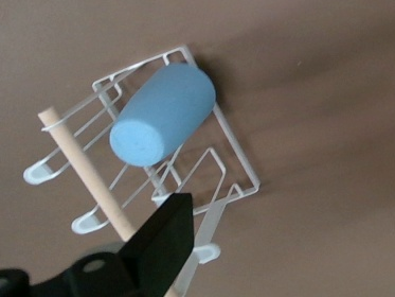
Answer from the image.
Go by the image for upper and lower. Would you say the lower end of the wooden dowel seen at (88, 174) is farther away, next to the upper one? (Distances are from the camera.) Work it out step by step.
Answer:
Ends: lower (131, 237); upper (45, 110)
Axis, upper to lower (right, down, forward): (0.47, 0.81, 0.36)
Result: Yes
